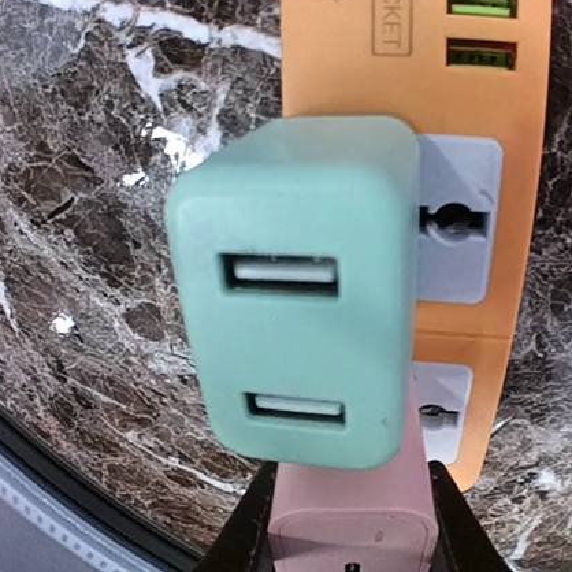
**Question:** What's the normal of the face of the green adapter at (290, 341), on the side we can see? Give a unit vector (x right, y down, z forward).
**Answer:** (-0.24, 0.45, -0.86)

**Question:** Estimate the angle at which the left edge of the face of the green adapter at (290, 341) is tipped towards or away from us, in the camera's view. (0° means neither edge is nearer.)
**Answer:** 16 deg away

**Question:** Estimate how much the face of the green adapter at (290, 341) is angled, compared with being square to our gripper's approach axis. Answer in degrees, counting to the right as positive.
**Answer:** -6

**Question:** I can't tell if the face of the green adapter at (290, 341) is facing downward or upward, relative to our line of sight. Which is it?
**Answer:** down

